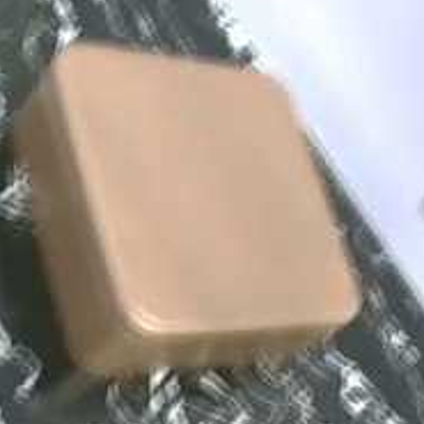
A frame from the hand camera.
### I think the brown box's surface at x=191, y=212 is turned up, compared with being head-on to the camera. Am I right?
Yes.

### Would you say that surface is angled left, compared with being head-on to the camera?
No.

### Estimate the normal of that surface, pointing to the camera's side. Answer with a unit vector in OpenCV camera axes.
(0.55, -0.49, -0.68)

